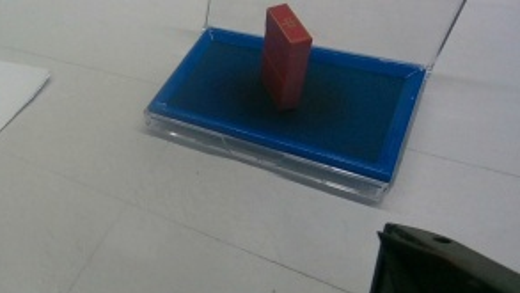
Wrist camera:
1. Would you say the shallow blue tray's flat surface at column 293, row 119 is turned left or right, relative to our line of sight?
right
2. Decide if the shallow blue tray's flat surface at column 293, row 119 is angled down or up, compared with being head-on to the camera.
up
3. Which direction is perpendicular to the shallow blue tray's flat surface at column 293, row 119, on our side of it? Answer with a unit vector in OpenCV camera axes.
[0.08, -0.68, -0.73]
